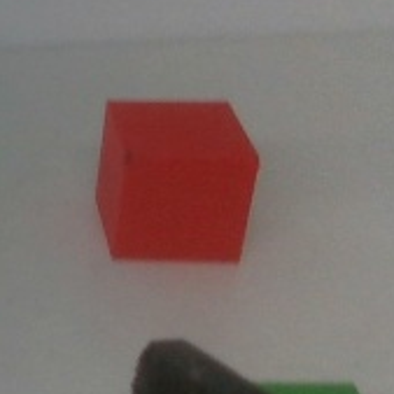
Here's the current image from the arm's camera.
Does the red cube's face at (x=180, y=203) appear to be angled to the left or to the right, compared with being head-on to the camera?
Right.
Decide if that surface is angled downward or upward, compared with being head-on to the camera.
Down.
